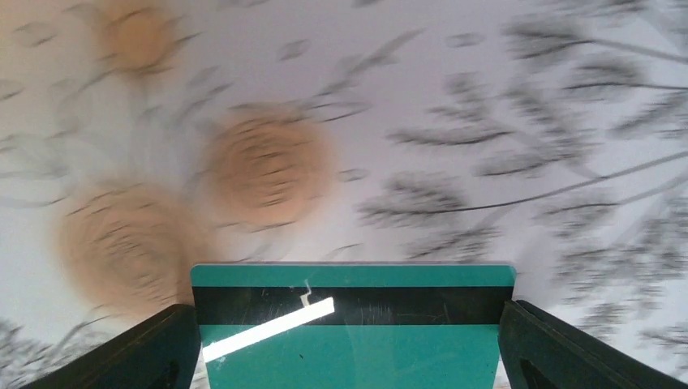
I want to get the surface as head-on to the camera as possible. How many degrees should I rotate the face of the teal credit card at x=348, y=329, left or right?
turn it left by 1°
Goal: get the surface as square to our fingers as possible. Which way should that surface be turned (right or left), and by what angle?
turn it left by 2°
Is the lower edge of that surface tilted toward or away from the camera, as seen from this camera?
away
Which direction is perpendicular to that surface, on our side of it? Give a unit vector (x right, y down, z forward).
(0.00, 0.31, -0.95)
